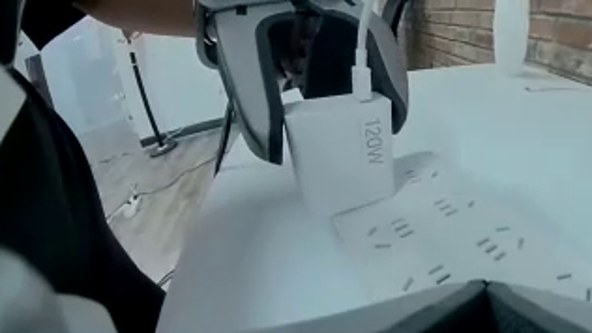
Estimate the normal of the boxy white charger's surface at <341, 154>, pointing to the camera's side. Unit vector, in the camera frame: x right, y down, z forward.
[0.08, 0.49, -0.87]

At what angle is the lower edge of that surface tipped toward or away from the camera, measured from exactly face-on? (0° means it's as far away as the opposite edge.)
28 degrees away

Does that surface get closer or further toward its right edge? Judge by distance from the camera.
Further

